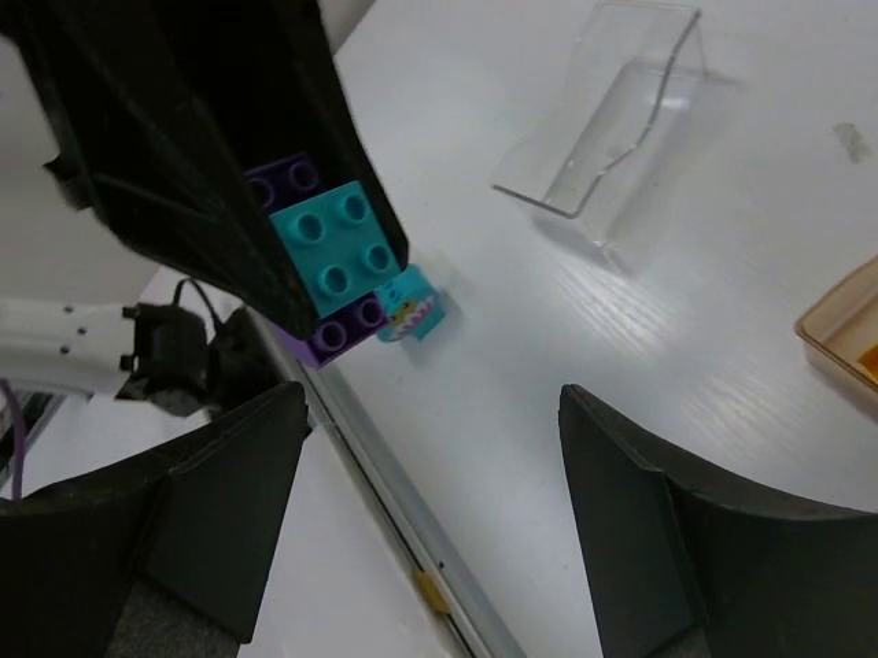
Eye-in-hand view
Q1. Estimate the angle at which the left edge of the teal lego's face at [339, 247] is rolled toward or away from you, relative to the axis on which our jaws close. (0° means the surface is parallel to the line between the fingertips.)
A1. toward me by 35 degrees

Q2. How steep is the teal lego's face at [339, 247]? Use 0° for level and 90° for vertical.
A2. 68 degrees

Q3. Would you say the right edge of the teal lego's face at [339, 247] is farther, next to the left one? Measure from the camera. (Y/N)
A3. Y

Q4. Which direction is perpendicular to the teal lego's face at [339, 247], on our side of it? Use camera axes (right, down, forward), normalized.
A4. x=0.55, y=-0.07, z=-0.83

